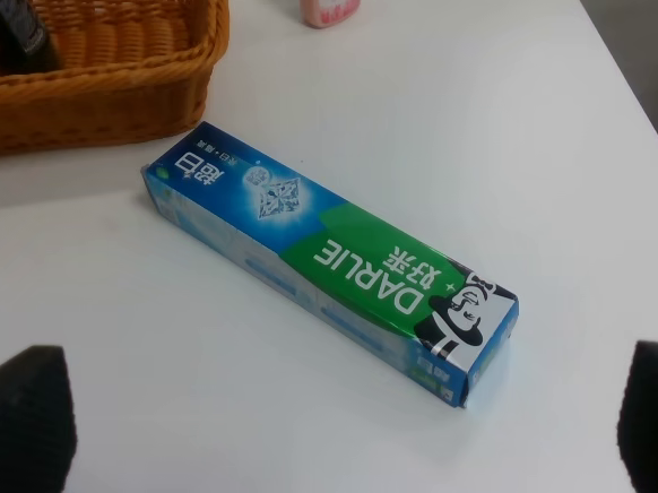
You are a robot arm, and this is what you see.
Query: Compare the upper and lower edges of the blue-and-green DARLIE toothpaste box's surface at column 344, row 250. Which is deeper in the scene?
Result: upper
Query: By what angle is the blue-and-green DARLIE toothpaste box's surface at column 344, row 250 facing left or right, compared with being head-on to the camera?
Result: left by 3 degrees
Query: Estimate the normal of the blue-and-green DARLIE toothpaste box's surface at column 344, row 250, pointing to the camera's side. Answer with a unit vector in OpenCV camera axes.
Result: x=-0.06, y=-0.56, z=-0.83
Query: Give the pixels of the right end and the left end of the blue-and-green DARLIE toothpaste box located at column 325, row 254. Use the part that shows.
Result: column 492, row 363 and column 160, row 145
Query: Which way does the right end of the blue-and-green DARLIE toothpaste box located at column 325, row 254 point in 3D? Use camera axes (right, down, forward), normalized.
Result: x=0.77, y=0.50, z=-0.38
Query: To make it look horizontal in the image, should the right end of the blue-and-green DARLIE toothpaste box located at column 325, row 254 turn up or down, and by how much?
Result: turn it up by 33 degrees
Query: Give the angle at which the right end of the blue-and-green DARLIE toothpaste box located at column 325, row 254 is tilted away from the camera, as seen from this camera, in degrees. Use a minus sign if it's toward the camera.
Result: -24
